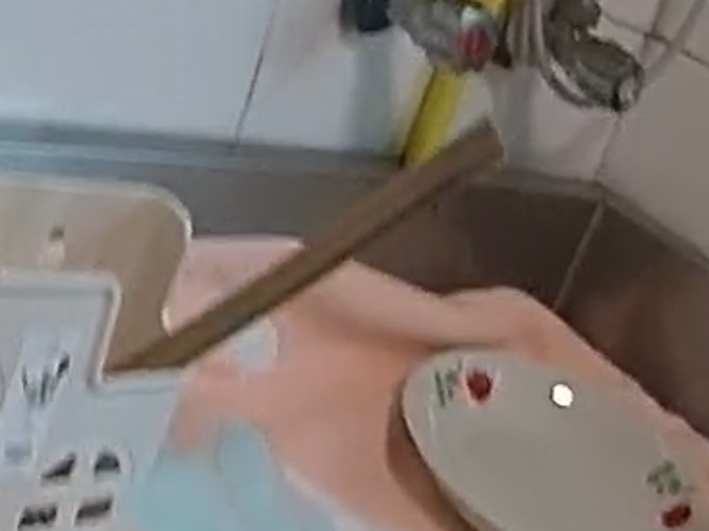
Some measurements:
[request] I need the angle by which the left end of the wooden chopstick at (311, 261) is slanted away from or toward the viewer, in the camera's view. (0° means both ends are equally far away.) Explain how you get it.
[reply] Ends: left (121, 387); right (497, 131)
Axis, right to left (right, down, forward): (-0.83, 0.54, 0.15)
Result: 11° away
